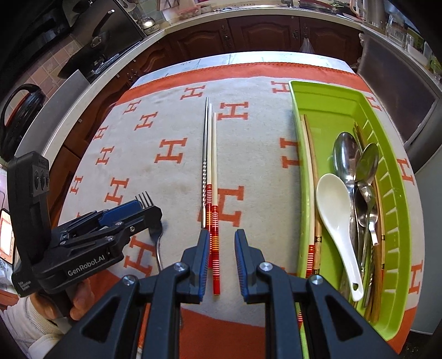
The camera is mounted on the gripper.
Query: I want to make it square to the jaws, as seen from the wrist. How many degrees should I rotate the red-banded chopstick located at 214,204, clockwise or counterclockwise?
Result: Turn it CW by 2 deg.
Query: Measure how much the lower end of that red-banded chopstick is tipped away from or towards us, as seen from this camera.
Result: Towards by 30 deg.
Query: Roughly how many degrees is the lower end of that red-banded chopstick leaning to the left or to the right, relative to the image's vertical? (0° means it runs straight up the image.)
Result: Right by 1 deg.
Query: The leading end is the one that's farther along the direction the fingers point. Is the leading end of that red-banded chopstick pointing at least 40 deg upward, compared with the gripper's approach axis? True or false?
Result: True.
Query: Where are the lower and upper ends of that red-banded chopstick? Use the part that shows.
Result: 216,295 and 214,112
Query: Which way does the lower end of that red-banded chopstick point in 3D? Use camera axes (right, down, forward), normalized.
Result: (0.03, 0.86, -0.50)
